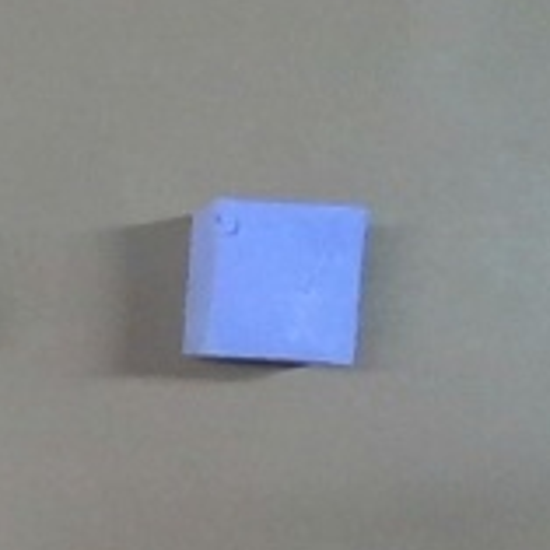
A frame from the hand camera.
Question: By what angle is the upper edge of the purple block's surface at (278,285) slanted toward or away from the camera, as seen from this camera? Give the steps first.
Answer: Normal (right, down, forward): [0.24, -0.09, -0.97]
Result: Away by 5°.

